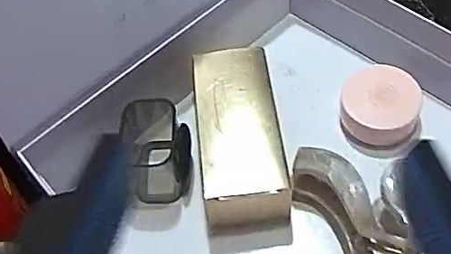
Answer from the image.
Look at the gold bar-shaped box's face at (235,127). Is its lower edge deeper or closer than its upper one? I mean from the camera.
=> Closer.
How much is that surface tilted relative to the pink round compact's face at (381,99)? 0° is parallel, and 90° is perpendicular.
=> 3 degrees.
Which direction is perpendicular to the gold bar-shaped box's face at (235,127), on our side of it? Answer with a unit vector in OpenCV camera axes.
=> [-0.06, -0.57, -0.82]
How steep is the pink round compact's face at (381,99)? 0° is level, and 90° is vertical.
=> 3 degrees.
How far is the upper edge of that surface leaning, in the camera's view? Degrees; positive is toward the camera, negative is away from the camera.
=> -36
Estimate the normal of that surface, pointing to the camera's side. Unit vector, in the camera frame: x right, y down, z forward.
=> [-0.12, -0.55, -0.83]
